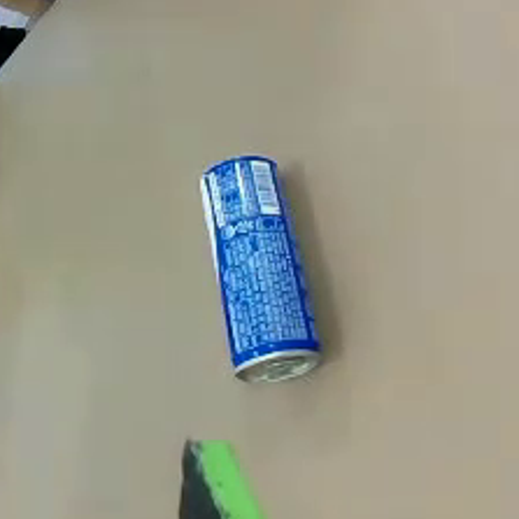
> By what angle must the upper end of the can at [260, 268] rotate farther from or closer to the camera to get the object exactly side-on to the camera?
Turn it closer to the camera by 22°
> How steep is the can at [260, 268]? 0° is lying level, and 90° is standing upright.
2°
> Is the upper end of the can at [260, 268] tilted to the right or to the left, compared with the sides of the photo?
Left
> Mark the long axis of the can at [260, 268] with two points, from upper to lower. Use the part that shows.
[233, 158] and [283, 379]
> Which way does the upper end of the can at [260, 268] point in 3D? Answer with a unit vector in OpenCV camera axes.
(-0.22, -0.90, 0.37)
